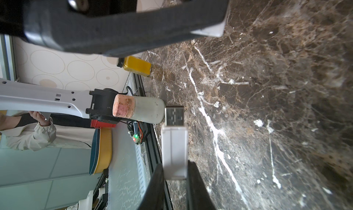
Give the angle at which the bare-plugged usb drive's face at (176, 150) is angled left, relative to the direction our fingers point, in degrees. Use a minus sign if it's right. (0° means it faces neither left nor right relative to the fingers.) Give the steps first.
Normal (right, down, forward): (-0.07, 0.29, -0.95)
Fingers: (0.00, -0.48, 0.87)
Result: 4

